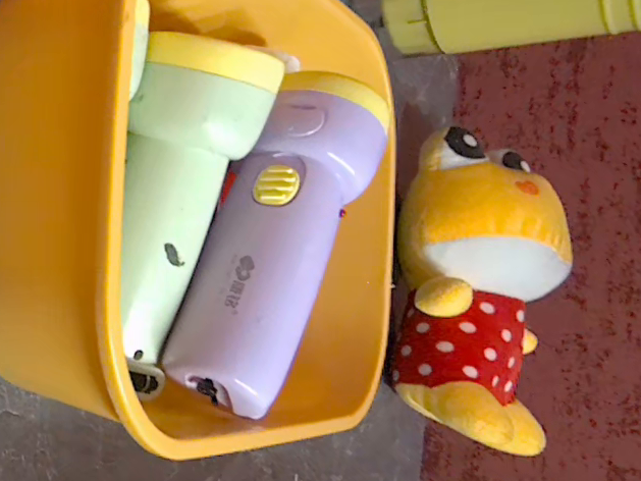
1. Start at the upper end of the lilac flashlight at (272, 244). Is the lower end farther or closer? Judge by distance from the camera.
Closer.
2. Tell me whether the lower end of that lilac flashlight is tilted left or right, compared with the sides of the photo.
Left.
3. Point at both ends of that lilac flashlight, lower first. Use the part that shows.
(206, 399) and (343, 76)
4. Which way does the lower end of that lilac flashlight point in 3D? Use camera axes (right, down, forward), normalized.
x=-0.29, y=0.83, z=-0.47
